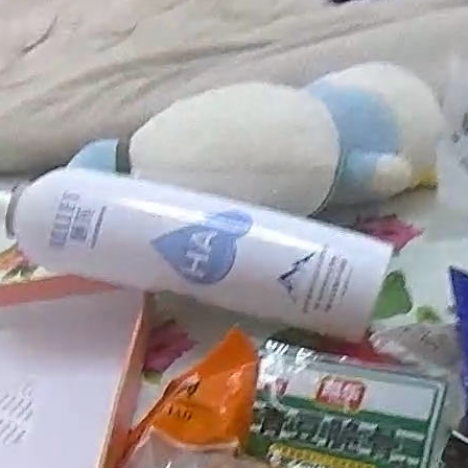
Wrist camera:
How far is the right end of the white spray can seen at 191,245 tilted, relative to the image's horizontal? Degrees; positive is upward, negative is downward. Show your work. Ends: right 377,301; left 5,201
Result: -15
